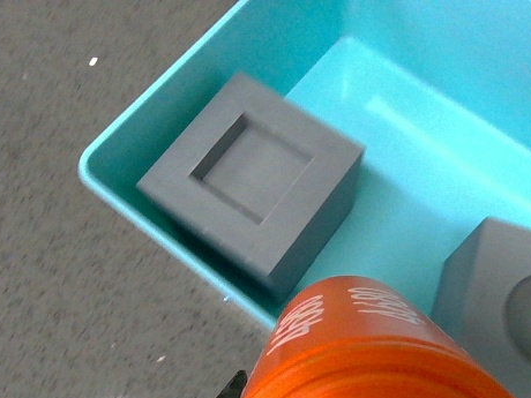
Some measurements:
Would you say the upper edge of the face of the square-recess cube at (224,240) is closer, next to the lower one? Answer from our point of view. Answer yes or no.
no

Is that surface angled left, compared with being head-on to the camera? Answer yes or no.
yes

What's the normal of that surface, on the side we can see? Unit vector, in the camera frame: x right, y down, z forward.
(-0.08, -0.45, -0.89)

